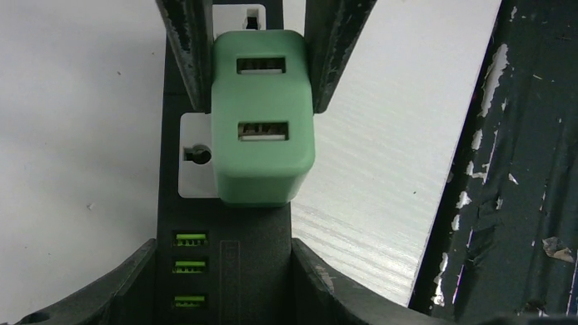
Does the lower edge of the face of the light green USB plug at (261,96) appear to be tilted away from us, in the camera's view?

no

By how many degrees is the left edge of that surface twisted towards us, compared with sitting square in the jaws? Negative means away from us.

-2

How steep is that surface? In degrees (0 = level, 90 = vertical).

5 degrees

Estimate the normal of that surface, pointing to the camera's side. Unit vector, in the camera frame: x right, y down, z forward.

(0.12, -0.30, -0.95)

